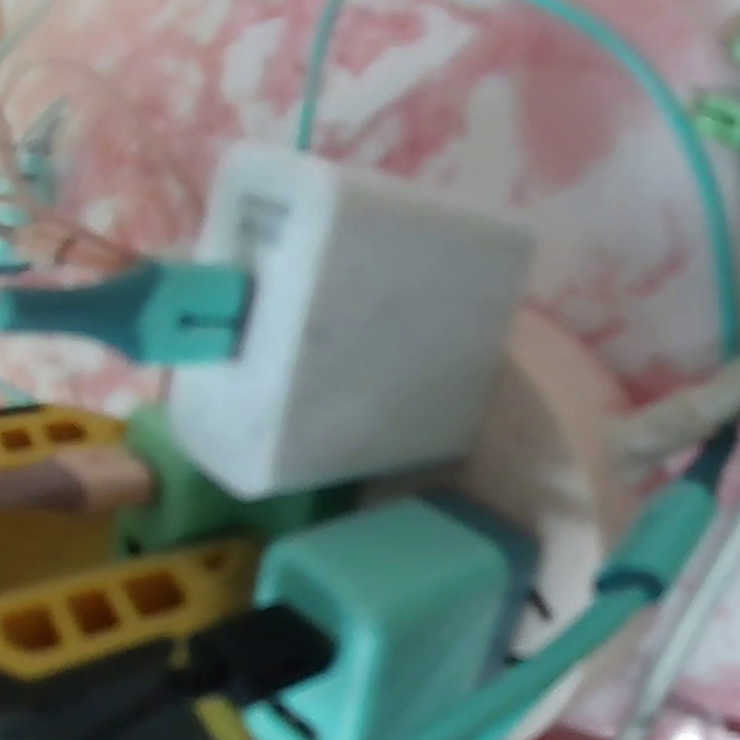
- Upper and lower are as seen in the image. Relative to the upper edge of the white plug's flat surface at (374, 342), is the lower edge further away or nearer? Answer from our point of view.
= Further away
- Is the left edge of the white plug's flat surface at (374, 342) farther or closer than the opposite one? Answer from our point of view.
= Closer
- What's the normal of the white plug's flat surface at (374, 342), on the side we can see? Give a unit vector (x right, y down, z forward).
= [0.65, 0.36, -0.67]
